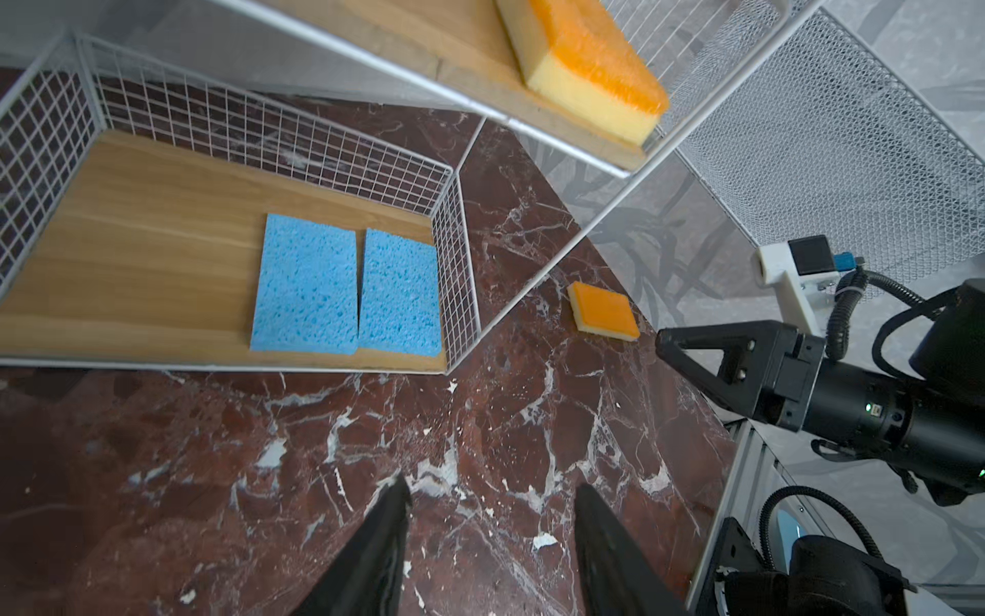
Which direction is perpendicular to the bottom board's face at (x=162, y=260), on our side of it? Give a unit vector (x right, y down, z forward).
[0.50, -0.50, -0.71]
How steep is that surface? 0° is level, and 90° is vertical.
0°.
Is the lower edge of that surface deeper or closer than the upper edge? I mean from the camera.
Closer.
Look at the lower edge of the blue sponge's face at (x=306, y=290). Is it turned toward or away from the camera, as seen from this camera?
Toward.
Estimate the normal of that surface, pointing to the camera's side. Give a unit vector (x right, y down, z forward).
[0.50, -0.50, -0.71]
